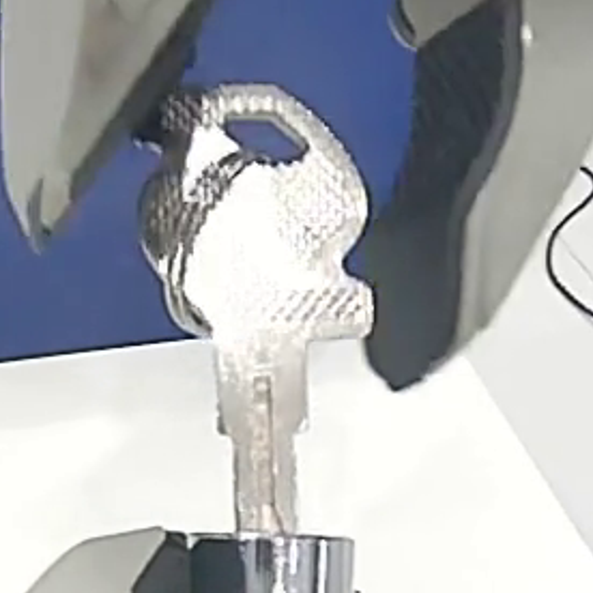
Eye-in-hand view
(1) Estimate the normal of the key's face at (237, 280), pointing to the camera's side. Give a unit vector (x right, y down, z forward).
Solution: (0.09, -0.14, -0.99)
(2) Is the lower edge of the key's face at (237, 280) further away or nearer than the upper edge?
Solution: Nearer.
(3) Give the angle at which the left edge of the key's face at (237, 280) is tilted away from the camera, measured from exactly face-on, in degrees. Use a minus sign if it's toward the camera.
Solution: -2
